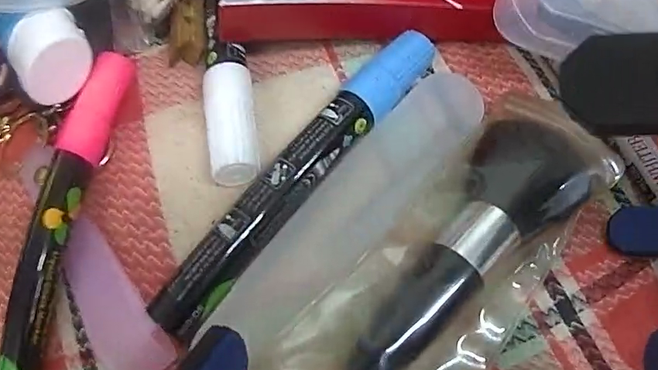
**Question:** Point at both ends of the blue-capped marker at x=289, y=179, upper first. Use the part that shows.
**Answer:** x=426, y=36 and x=164, y=330

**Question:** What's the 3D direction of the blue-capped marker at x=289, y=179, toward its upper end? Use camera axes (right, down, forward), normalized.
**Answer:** x=0.64, y=-0.72, z=0.27

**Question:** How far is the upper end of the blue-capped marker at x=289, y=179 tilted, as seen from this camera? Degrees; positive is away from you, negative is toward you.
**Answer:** 16

